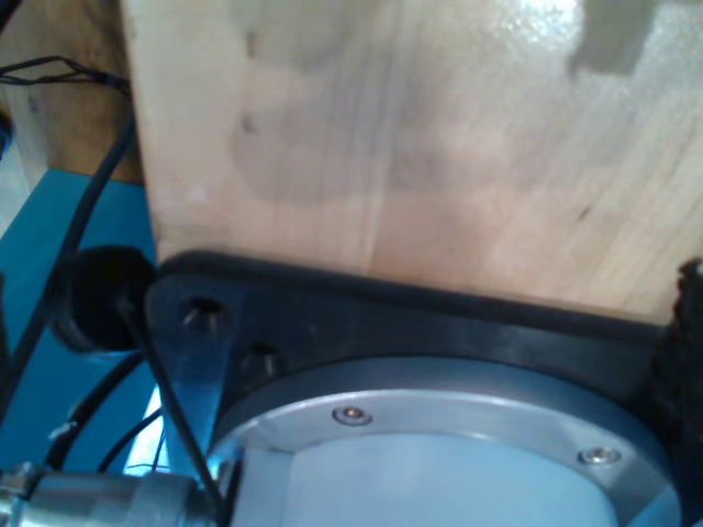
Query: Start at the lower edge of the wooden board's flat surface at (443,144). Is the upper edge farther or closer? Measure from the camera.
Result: Closer.
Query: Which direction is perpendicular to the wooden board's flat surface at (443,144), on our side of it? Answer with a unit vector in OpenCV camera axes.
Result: (-0.10, 0.71, -0.70)
